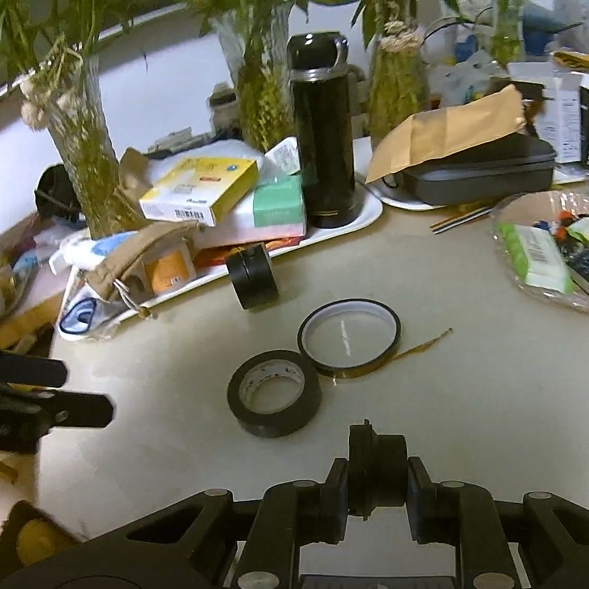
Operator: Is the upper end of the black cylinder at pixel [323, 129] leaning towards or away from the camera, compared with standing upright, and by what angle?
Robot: 2° away from the camera
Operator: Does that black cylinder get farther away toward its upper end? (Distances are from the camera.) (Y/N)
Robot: N
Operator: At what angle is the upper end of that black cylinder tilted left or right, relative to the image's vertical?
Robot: 6° left
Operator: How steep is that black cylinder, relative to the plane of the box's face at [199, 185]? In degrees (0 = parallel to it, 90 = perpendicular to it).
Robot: 79°
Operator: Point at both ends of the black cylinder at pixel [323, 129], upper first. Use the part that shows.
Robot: [313, 33] and [335, 227]
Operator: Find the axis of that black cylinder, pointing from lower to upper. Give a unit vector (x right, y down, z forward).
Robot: x=-0.19, y=-0.78, z=-0.60
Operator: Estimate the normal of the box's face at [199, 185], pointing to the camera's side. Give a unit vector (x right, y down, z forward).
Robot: x=-0.14, y=-0.66, z=-0.74
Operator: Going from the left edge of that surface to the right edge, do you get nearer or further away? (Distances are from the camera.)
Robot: nearer
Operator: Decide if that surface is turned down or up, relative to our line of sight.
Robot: up
